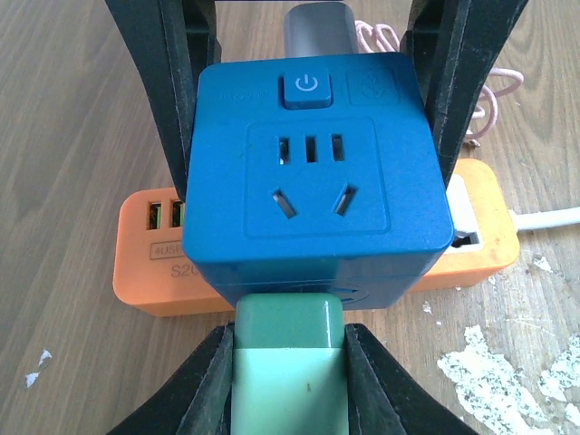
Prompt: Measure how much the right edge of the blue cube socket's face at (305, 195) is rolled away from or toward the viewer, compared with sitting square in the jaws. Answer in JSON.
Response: {"direction": "toward", "degrees": 3}

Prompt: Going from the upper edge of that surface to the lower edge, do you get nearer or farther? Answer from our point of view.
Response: nearer

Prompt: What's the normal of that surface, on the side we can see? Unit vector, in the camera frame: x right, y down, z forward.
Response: x=-0.06, y=-0.43, z=-0.90

